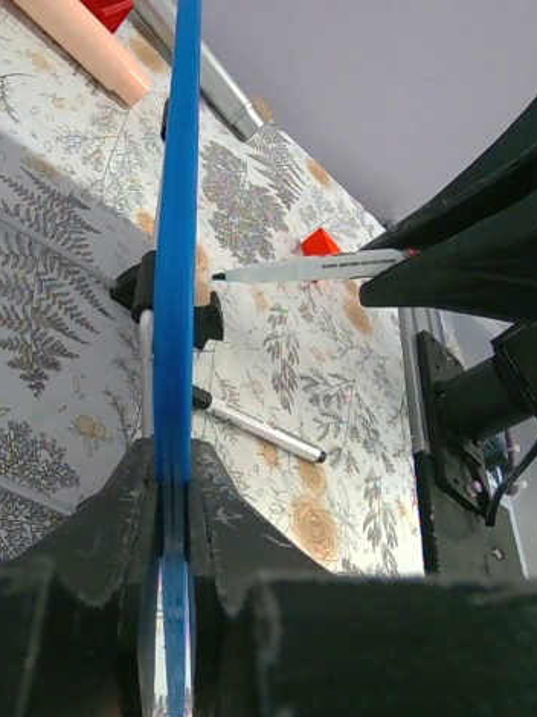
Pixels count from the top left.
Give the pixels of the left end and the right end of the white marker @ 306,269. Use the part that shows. 212,277 and 405,260
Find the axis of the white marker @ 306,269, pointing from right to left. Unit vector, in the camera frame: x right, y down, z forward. (-0.98, 0.09, -0.15)
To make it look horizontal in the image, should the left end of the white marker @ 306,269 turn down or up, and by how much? turn it 5° up
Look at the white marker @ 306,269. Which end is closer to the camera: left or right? left
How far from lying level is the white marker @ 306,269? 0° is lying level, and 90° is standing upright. 41°
